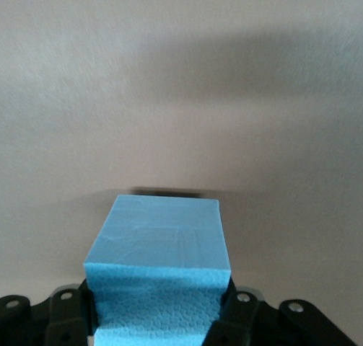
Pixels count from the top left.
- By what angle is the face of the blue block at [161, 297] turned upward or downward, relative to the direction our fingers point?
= 17° downward.
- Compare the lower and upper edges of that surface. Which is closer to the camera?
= The upper edge.
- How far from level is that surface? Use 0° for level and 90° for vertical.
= 4°.
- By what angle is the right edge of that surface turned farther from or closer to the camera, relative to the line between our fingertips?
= 1° farther from the camera.
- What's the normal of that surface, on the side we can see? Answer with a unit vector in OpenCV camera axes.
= x=0.02, y=0.37, z=-0.93
